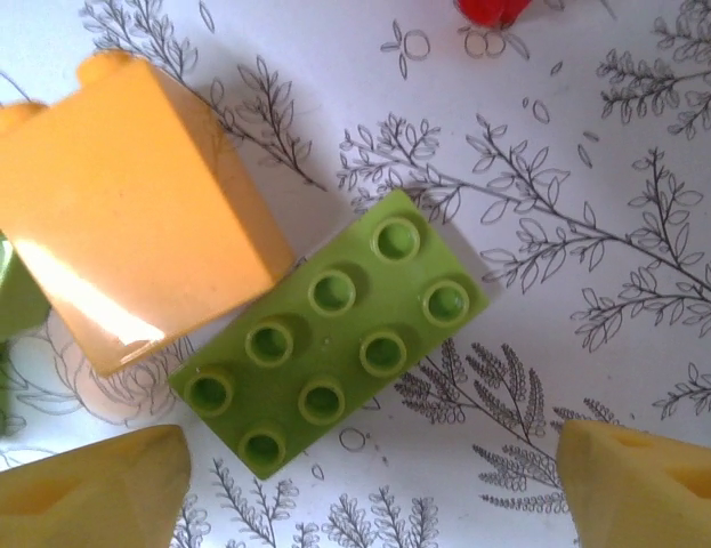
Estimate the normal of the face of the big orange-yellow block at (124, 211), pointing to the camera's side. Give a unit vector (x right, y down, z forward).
(0.04, 0.16, -0.99)

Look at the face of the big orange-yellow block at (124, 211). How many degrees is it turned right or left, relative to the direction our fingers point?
4 degrees right.

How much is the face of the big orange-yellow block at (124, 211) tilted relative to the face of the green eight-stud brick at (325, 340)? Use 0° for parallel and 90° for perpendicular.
3 degrees.

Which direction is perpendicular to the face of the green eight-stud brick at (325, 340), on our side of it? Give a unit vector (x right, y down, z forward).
(0.02, 0.11, -0.99)

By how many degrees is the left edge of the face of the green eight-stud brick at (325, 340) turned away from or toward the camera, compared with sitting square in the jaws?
3 degrees toward.

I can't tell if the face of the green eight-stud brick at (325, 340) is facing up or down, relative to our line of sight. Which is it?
Down.

